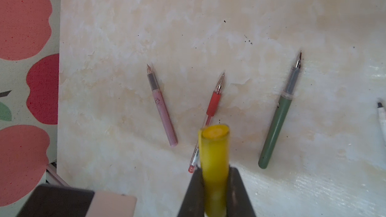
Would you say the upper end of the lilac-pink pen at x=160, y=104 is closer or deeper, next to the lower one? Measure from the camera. deeper
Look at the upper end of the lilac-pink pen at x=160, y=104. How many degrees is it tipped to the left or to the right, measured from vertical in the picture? 19° left
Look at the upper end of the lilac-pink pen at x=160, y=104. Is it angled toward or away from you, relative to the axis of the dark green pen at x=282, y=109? away
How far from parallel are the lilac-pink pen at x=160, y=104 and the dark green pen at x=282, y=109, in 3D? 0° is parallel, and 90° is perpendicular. 48°
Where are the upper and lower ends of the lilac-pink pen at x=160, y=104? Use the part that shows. x=147, y=65 and x=174, y=145
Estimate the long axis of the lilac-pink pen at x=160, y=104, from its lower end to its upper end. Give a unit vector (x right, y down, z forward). x=-0.38, y=-0.92, z=0.09
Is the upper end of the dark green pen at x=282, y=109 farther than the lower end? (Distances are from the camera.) no
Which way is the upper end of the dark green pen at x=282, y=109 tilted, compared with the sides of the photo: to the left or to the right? right
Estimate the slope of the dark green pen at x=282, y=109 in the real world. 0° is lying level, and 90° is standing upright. 1°
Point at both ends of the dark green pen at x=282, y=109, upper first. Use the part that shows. x=302, y=52 and x=261, y=168
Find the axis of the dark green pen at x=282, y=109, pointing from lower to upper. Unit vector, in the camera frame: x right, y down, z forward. x=0.25, y=-0.88, z=-0.41
